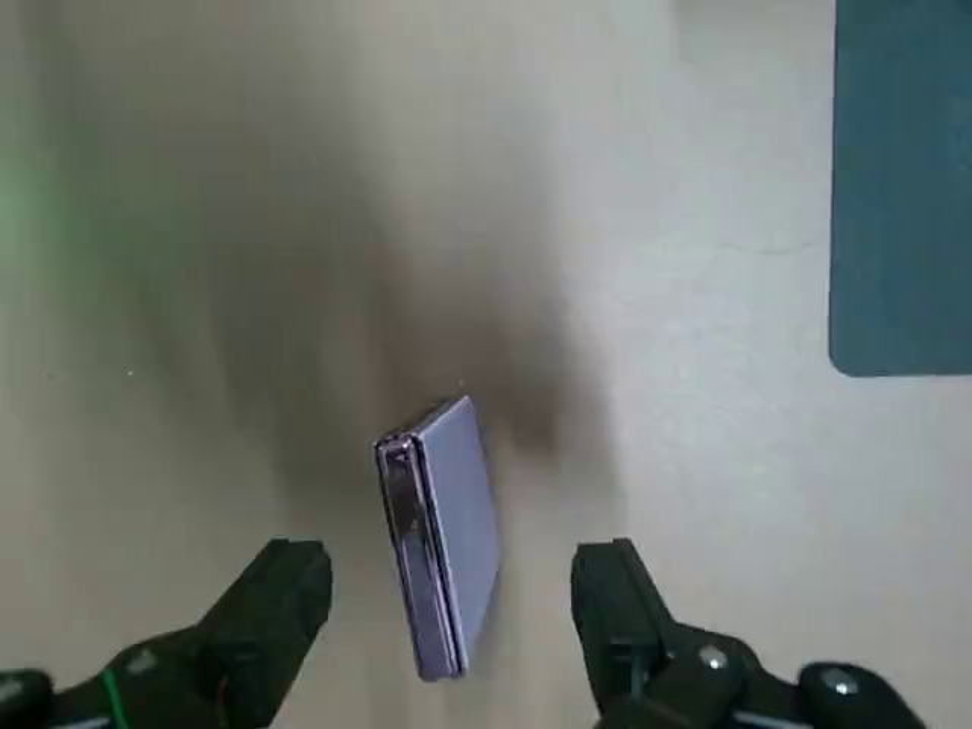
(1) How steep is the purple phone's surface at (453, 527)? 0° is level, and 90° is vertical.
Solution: 89°
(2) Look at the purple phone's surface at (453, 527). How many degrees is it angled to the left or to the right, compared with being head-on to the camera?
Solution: to the right by 75°
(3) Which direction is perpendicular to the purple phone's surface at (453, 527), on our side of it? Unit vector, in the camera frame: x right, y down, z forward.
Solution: (0.97, -0.17, -0.17)
